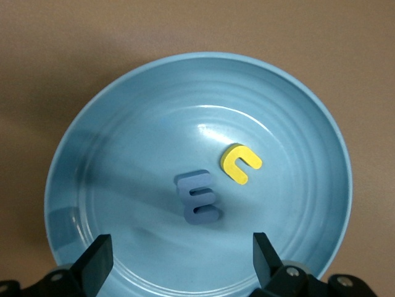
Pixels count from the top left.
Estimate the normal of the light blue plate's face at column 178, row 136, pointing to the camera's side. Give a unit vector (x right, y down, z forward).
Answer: [0.12, 0.21, -0.97]
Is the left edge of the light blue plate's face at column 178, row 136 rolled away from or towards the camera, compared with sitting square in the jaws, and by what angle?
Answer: 7 degrees towards
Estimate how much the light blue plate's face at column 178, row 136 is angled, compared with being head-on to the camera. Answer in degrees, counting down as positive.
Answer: 9
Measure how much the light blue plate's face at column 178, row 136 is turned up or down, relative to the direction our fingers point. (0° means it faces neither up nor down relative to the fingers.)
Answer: 6 degrees down
